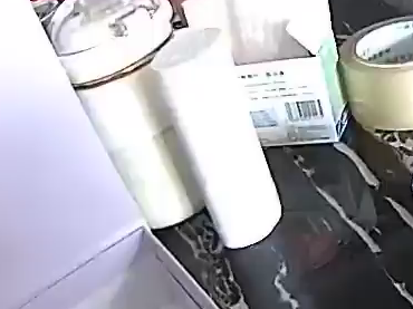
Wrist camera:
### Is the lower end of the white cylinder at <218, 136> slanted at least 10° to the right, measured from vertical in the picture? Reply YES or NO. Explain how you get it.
Ends: lower <256, 242>; upper <184, 28>
Result: YES

